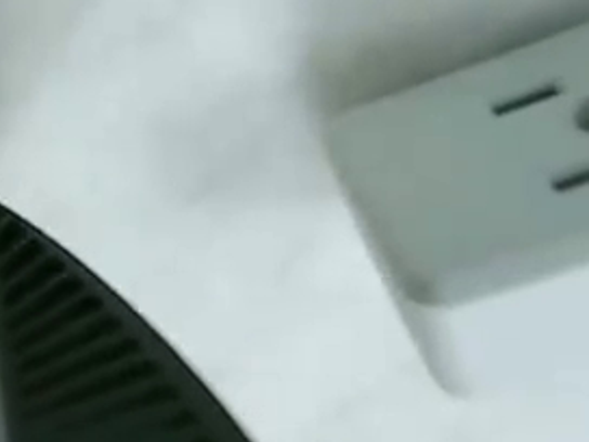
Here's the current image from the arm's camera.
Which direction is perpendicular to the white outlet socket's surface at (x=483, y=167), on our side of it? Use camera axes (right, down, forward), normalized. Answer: x=-0.28, y=-0.58, z=-0.76
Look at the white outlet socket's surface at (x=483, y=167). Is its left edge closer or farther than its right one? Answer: Farther
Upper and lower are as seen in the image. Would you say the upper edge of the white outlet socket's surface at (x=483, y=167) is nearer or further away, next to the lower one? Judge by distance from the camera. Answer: Further away
